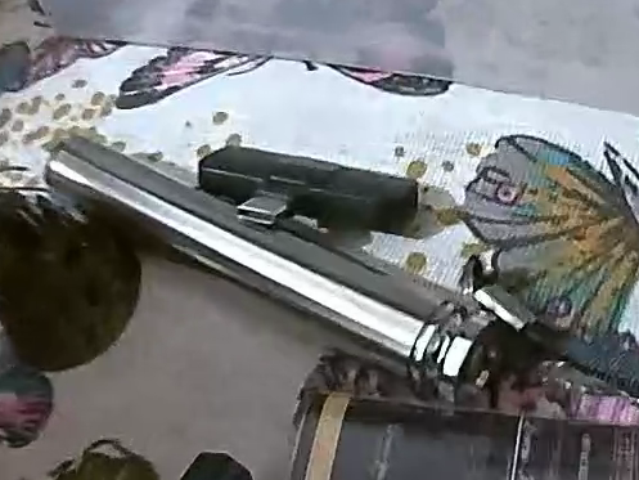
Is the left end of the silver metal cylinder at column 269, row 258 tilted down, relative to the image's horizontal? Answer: no
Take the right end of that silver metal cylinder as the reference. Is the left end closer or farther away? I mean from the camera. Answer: farther away
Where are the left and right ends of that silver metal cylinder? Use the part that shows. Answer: column 51, row 152 and column 492, row 359
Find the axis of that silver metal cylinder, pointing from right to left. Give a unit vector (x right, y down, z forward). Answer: (-0.80, -0.34, 0.49)
